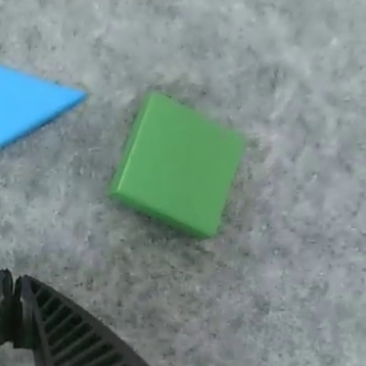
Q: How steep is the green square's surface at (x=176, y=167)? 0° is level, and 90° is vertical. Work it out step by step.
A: Normal (right, down, forward): x=0.47, y=-0.17, z=-0.87
Up: x=0.46, y=-0.17, z=-0.87
Result: 0 degrees.
